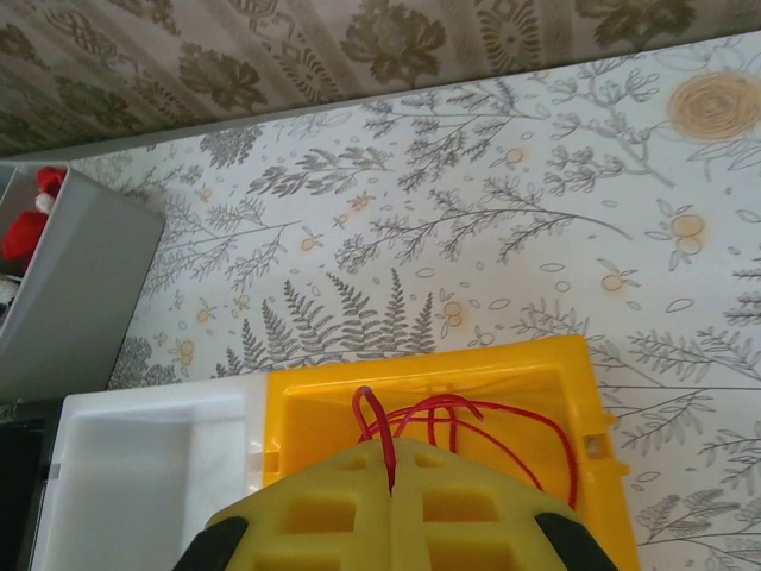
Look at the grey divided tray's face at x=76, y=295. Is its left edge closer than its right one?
yes
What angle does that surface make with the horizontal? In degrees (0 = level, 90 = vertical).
87°
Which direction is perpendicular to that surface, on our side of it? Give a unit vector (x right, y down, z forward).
x=0.91, y=0.13, z=-0.39
